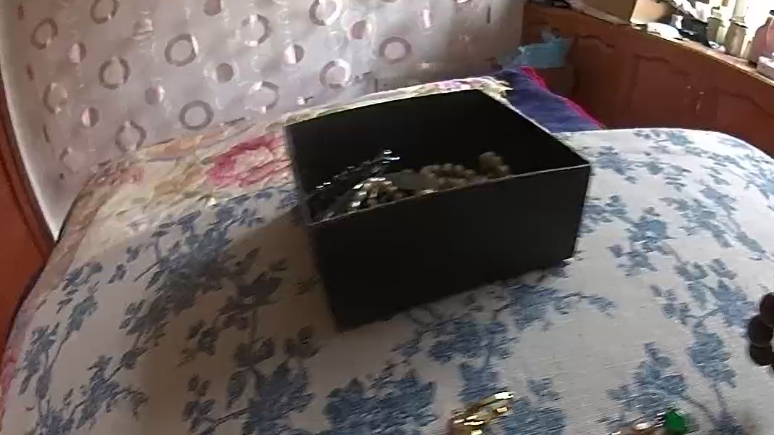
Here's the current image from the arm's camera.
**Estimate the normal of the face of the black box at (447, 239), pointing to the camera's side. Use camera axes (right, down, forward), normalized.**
[0.29, 0.49, -0.83]

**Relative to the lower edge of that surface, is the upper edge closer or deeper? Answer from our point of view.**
closer

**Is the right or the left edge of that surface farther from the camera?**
the right edge

